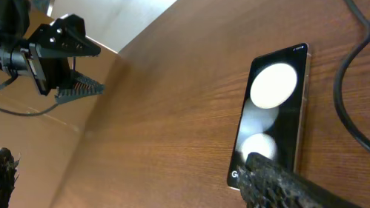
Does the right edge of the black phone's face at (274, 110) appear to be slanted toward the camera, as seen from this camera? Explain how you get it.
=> Normal (right, down, forward): x=-0.77, y=-0.42, z=-0.48
Result: Yes.
